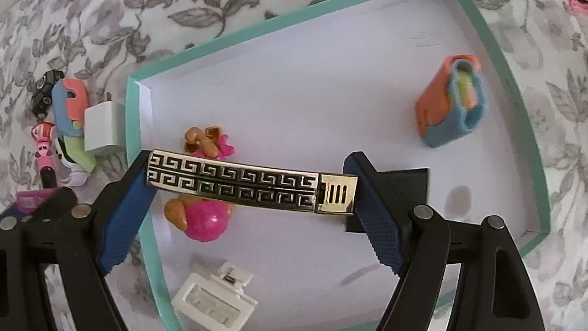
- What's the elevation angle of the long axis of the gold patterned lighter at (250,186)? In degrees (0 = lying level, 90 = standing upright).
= 14°
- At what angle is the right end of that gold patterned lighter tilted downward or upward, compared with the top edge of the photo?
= 8° downward
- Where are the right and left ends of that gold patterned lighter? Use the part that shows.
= (356,196) and (145,166)
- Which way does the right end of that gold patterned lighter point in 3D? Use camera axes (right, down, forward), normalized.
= [0.99, 0.12, 0.11]
